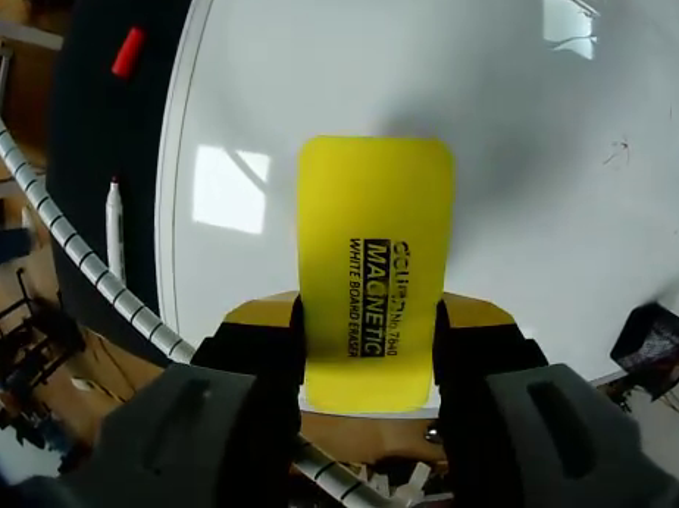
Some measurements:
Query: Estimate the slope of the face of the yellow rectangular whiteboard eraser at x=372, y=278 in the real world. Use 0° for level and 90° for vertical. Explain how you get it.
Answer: Normal (right, down, forward): [-0.04, 0.28, -0.96]
Up: [-0.03, 0.38, -0.92]
Result: 6°
